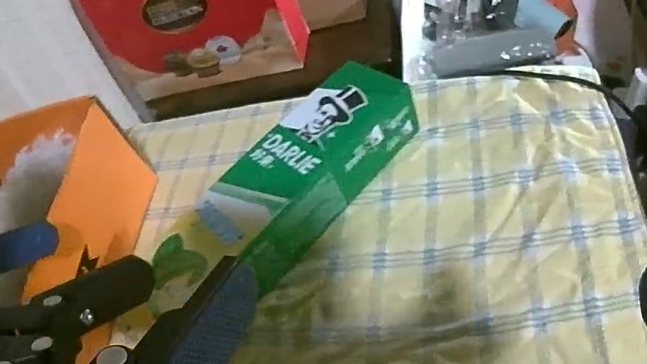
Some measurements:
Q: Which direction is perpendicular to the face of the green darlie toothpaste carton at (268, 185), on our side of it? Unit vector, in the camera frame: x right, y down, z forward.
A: x=-0.32, y=-0.58, z=-0.75
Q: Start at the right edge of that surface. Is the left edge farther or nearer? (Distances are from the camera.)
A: Farther
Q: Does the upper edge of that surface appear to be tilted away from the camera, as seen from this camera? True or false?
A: True
